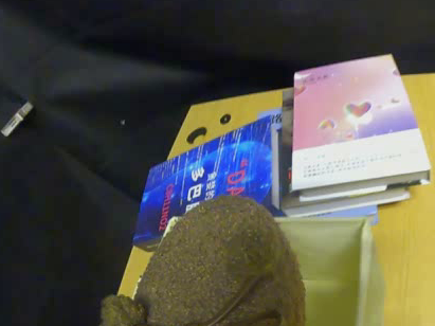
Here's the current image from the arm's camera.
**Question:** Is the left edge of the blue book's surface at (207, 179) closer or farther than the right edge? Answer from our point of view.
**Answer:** farther

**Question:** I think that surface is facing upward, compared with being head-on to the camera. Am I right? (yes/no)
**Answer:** yes

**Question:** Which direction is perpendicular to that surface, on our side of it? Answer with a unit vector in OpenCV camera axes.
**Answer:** x=-0.62, y=-0.50, z=-0.61

